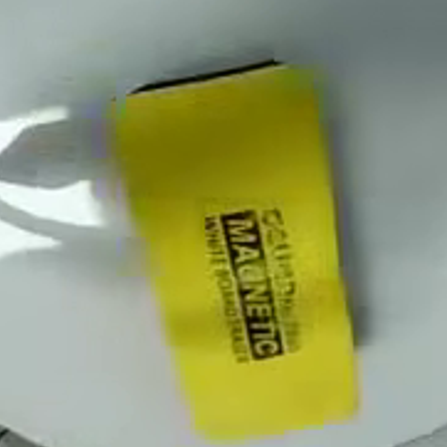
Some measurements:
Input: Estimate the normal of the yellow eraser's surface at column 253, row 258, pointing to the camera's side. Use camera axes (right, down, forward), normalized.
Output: [-0.01, 0.35, -0.94]
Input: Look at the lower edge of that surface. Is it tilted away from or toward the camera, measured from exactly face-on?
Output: away
